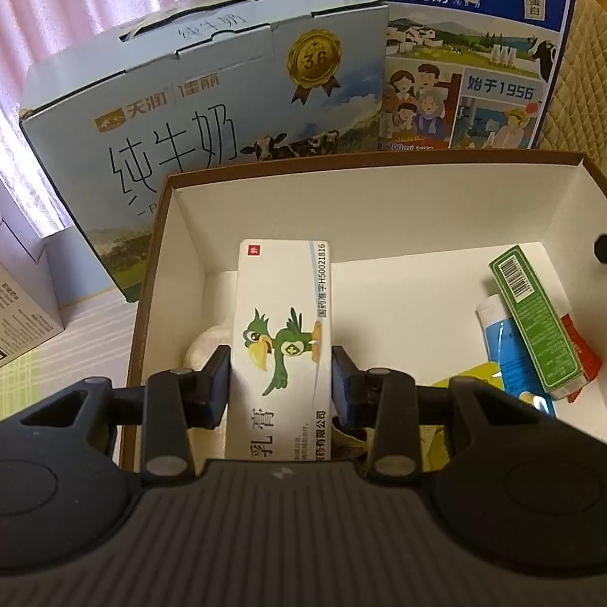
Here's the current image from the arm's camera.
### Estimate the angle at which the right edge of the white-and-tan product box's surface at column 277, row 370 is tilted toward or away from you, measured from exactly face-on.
0°

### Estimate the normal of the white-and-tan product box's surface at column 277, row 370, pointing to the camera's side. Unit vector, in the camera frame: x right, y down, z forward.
[0.05, -0.30, -0.95]

